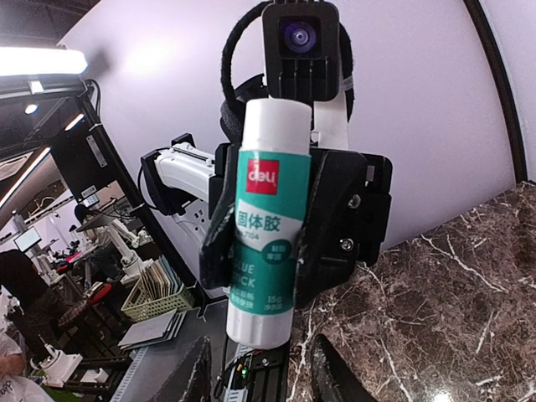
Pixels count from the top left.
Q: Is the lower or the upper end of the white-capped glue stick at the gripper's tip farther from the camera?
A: The lower end
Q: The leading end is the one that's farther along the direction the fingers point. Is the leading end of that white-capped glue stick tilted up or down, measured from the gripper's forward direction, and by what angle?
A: 69° up
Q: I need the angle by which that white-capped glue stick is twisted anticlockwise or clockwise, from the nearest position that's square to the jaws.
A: 6° clockwise
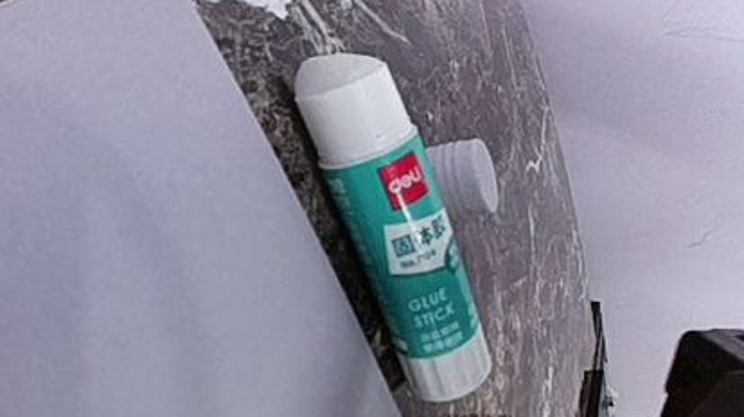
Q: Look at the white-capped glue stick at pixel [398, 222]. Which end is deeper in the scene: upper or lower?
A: The lower end
